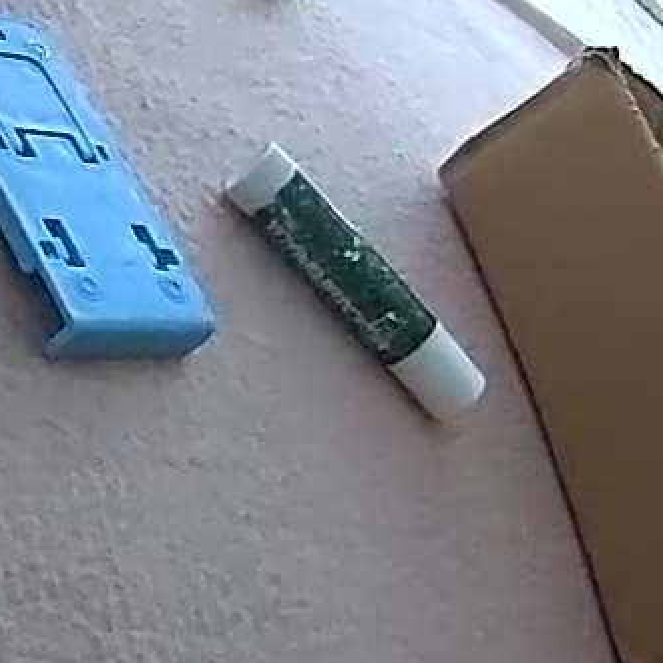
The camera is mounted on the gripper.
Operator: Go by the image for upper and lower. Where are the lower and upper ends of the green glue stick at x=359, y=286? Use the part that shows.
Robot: x=465, y=411 and x=247, y=166
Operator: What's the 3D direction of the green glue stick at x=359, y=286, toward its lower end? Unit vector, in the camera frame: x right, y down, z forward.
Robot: x=0.65, y=0.71, z=0.26
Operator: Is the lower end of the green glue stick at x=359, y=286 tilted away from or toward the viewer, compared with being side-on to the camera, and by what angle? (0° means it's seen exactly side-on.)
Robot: 15° away
